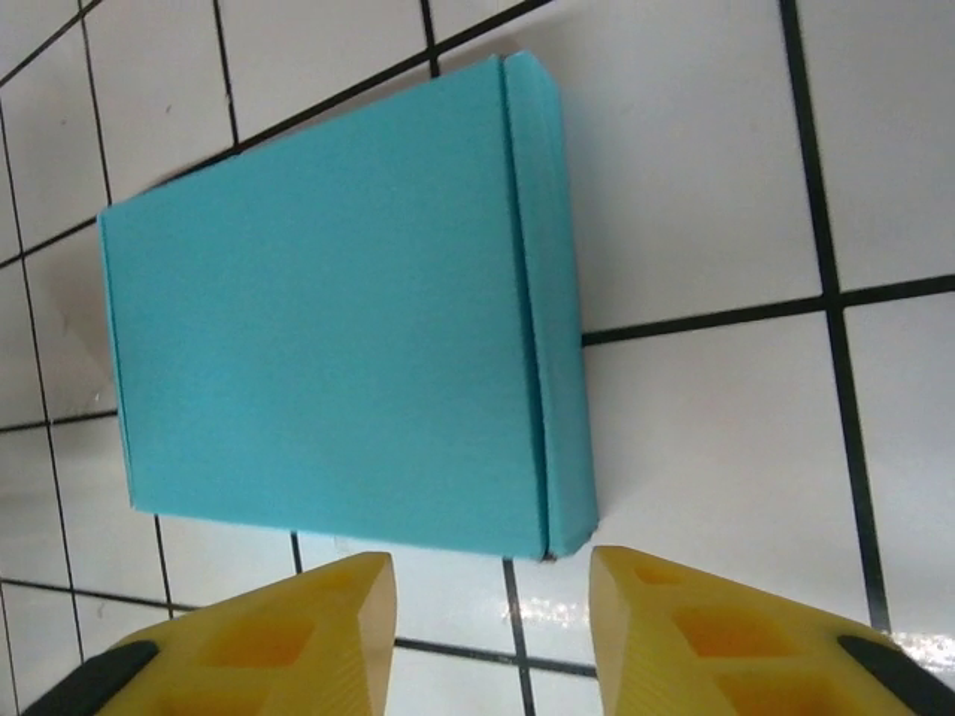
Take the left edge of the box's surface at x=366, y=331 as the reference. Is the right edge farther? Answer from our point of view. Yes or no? no
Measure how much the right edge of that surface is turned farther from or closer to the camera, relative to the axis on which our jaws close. closer to the camera by 29 deg
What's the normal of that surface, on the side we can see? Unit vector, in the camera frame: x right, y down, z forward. [-0.50, 0.05, -0.86]
